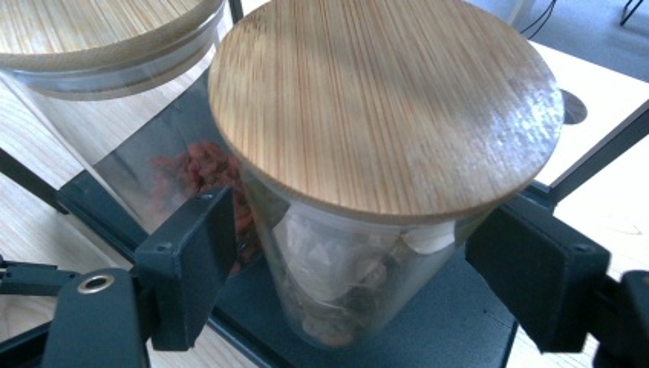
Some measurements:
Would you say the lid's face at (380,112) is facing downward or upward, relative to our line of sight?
up
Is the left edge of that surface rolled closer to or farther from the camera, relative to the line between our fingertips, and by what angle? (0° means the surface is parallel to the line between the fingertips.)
1 degree closer
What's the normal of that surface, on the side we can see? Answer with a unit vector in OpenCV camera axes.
(0.03, -0.55, -0.83)
